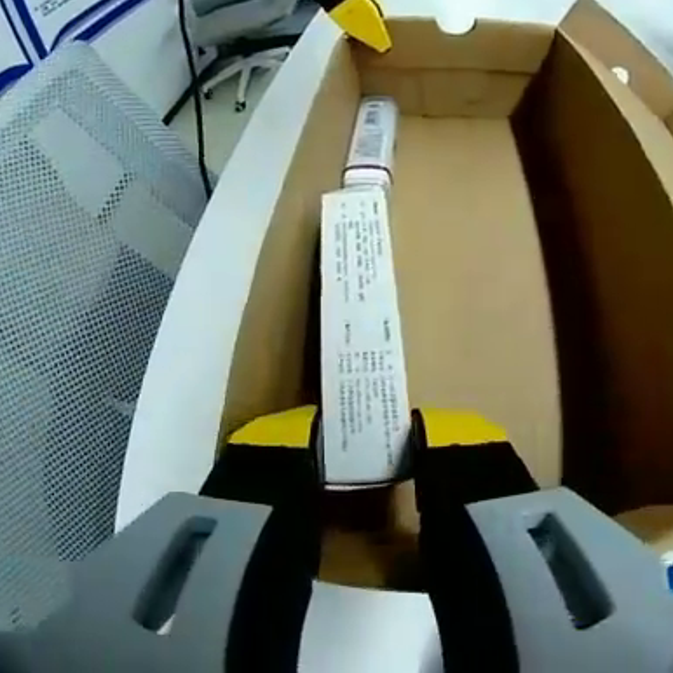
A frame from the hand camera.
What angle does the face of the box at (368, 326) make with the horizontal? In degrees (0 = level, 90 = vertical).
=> 3°
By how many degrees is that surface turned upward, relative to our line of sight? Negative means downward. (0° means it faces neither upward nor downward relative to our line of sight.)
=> 20
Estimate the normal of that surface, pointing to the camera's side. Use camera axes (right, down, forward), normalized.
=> x=-0.15, y=-0.33, z=-0.93
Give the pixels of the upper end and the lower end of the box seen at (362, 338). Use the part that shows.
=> (351, 188) and (375, 486)
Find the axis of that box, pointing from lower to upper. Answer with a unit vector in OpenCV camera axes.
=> x=-0.04, y=-0.94, z=0.34
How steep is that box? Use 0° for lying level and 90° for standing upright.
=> 3°
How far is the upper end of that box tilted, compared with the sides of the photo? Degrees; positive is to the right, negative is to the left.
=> -5
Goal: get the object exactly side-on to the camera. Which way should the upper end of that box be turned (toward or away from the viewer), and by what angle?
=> turn it toward the viewer by 23°
